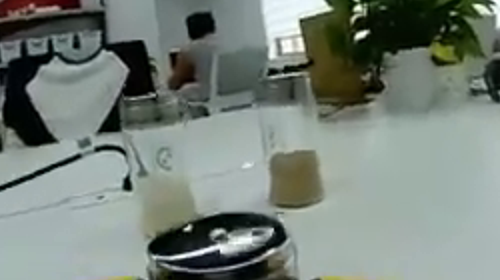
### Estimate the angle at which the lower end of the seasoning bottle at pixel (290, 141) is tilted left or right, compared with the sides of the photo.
right by 7°

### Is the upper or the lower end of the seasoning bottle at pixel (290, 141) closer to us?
upper

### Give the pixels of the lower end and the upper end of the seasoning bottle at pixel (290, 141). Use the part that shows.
(298, 207) and (281, 75)

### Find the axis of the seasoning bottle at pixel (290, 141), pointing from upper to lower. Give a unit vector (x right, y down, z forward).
(0.14, 0.97, 0.18)

